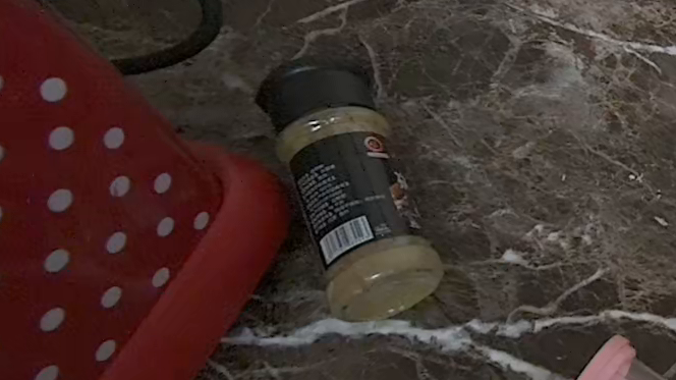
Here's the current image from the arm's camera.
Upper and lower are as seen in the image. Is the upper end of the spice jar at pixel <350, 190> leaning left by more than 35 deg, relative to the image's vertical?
No
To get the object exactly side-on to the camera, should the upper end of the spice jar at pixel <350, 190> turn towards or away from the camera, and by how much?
Turn it towards the camera by 30 deg
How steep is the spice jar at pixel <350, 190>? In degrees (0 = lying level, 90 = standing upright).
3 deg
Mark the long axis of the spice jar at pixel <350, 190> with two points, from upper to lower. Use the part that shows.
<302, 60> and <395, 314>
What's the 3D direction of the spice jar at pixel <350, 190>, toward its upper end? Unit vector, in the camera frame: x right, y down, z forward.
[-0.27, -0.83, 0.49]
